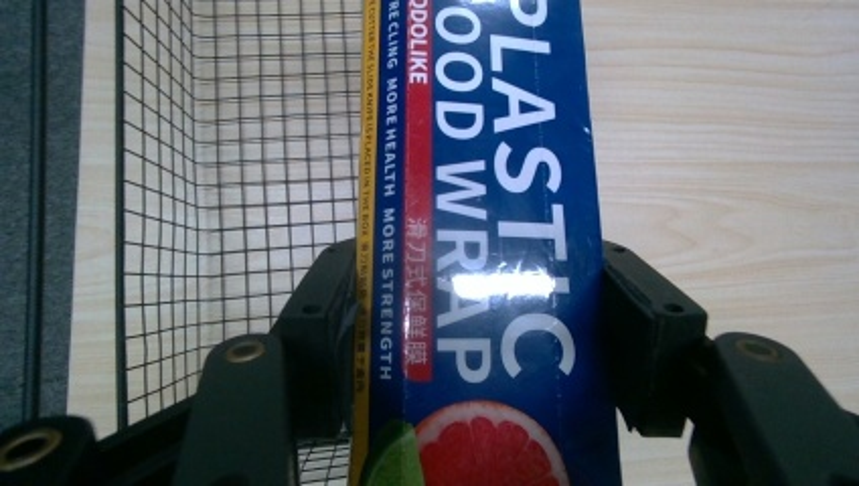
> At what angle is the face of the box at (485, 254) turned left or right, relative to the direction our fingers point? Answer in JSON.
{"direction": "right", "degrees": 12}
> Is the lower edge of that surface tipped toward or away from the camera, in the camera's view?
Toward
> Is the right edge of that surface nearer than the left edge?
No
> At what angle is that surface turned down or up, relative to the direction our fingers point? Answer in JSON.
{"direction": "up", "degrees": 30}
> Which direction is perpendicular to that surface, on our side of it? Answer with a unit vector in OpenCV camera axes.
(0.18, -0.22, -0.96)
